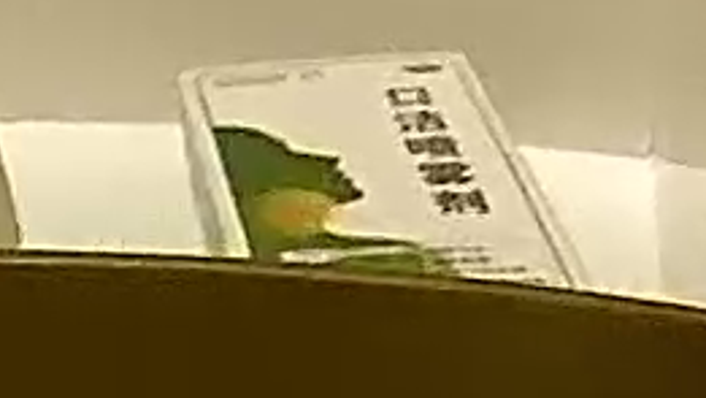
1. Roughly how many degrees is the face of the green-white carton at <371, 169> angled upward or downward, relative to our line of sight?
up by 60 degrees
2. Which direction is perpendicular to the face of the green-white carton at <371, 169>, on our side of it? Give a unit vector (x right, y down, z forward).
(-0.02, -0.86, -0.51)
